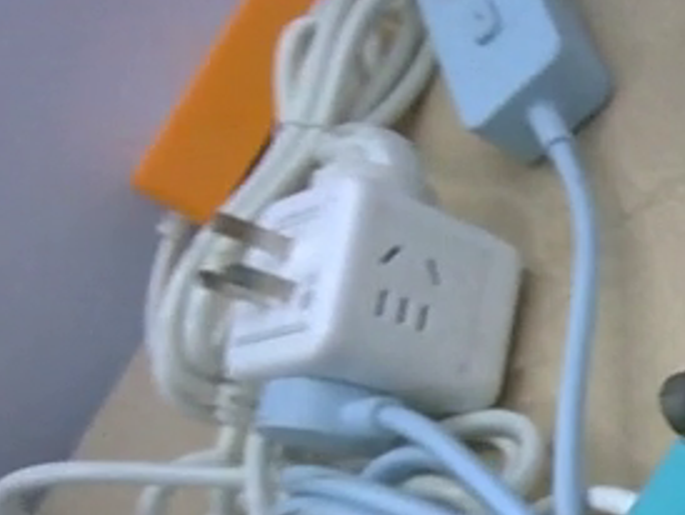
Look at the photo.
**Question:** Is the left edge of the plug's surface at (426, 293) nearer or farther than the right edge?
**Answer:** nearer

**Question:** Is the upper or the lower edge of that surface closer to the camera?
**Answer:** the lower edge

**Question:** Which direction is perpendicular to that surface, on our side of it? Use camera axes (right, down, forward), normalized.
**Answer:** x=0.49, y=-0.21, z=-0.85

